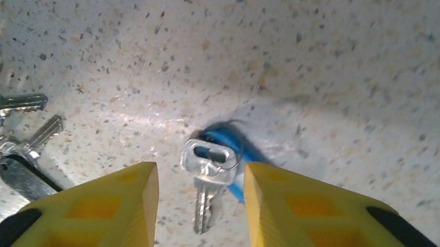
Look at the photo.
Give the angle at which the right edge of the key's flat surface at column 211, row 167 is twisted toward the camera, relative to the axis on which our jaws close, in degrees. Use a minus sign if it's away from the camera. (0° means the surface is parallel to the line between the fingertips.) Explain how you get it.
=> Normal (right, down, forward): (-0.24, 0.48, -0.85)
Line between the fingertips: (1.00, -0.02, 0.06)
Result: 17
